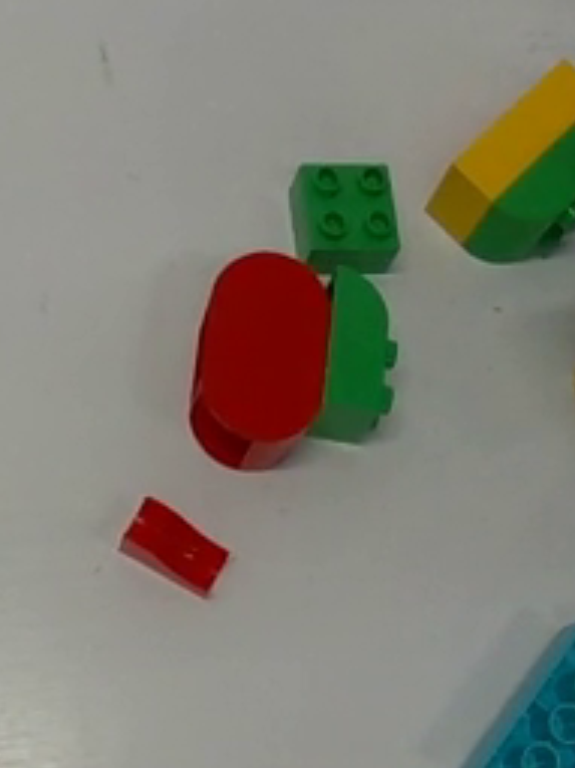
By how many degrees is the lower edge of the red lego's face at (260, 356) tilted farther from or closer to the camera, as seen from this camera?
23° closer to the camera
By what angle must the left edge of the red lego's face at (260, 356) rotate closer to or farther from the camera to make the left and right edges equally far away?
turn it 10° farther from the camera
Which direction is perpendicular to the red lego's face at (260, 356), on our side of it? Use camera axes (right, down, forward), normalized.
[0.19, -0.36, -0.91]
